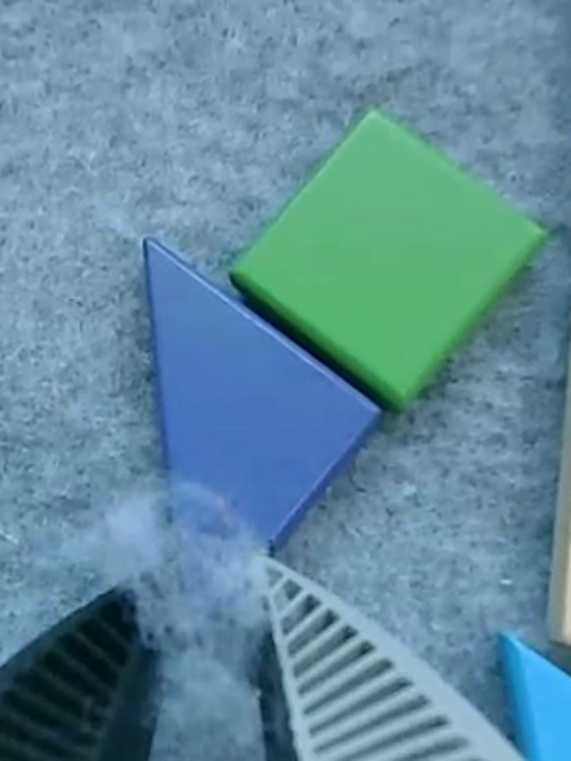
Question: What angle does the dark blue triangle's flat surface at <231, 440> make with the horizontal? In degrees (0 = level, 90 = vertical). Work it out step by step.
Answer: Normal (right, down, forward): [0.02, -0.29, -0.96]
Up: [-0.02, -0.23, -0.97]
Result: 5°

